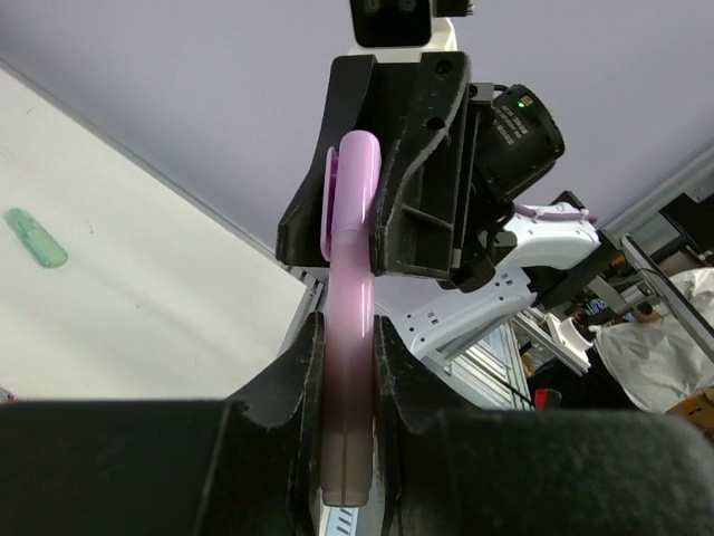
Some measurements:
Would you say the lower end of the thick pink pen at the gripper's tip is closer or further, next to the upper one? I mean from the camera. Closer.
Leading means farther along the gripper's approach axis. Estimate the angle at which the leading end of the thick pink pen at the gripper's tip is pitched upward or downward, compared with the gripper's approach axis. 23 degrees up.
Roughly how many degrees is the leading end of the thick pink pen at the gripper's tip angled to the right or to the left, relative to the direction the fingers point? 1 degree left.
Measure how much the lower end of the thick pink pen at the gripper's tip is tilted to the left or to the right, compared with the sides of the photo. 0 degrees.
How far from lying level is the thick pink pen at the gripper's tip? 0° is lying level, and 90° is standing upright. 27 degrees.
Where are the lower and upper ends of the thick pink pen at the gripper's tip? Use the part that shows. (348,506) and (349,130)
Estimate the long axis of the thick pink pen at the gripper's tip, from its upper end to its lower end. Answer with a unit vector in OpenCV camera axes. [0.00, 0.95, -0.32]
